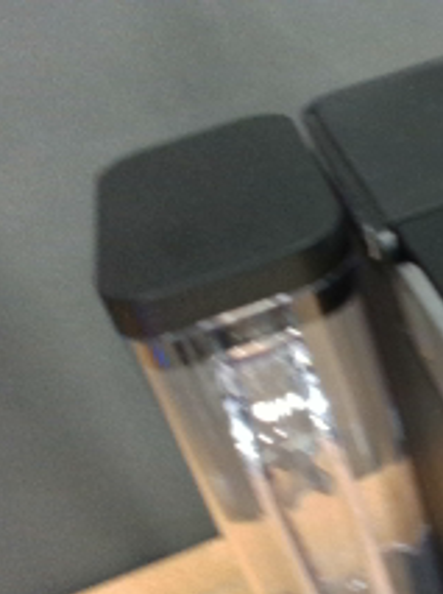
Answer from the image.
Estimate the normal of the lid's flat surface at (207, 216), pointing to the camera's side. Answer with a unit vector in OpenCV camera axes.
(-0.32, -0.80, -0.50)
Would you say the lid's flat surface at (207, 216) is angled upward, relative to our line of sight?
Yep.
